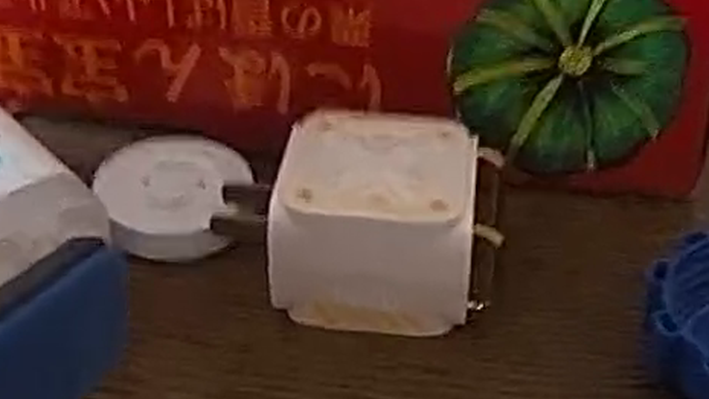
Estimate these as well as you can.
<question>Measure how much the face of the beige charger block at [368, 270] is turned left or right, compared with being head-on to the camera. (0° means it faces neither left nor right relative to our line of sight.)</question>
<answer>Left by 8 deg</answer>
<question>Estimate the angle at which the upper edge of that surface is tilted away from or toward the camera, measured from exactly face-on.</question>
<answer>Toward the camera by 36 deg</answer>
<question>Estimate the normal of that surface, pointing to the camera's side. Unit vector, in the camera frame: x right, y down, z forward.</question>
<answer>x=-0.12, y=0.53, z=-0.84</answer>
